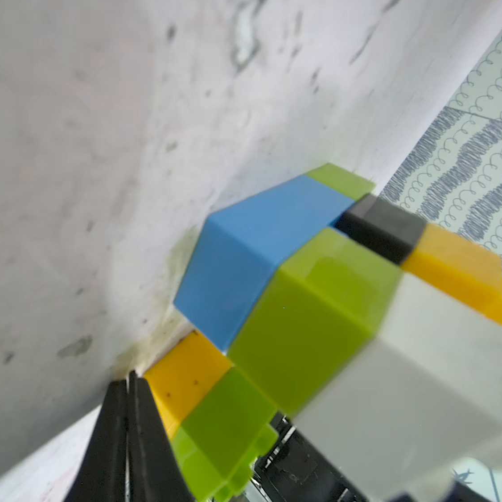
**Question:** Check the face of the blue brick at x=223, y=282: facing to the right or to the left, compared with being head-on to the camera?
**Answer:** left

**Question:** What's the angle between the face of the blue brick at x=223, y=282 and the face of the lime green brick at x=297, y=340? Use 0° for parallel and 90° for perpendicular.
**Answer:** 1 degree

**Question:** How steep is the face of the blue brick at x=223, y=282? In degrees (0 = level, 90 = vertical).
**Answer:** 90 degrees

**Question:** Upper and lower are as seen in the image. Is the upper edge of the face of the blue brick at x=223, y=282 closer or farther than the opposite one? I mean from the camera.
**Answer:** closer

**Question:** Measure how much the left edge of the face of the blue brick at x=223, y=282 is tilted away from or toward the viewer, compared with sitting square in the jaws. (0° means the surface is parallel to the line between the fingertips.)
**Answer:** away by 47 degrees

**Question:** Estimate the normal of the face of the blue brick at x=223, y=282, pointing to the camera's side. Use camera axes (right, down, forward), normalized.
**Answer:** (-0.44, 0.28, -0.85)

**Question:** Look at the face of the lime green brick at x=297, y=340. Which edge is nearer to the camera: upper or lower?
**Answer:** upper

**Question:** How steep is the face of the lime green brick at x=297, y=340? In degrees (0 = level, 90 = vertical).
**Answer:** 89 degrees

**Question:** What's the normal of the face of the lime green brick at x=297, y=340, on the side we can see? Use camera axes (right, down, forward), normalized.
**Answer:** (-0.42, 0.28, -0.86)

